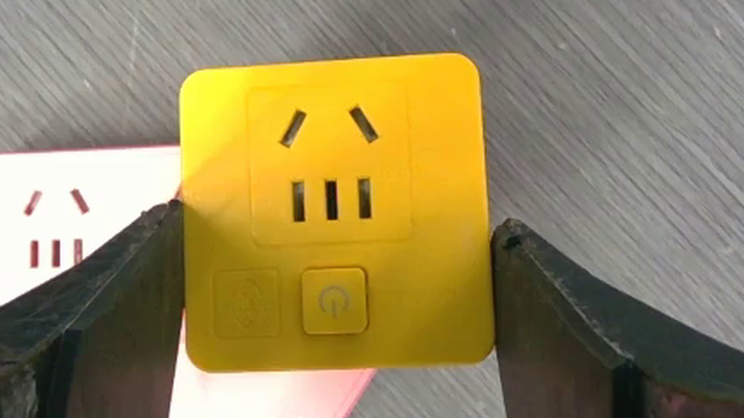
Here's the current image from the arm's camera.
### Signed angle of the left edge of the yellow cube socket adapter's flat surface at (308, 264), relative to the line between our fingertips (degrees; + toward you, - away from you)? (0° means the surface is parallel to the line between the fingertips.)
-3

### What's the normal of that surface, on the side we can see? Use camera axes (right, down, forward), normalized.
[-0.03, -0.04, -1.00]

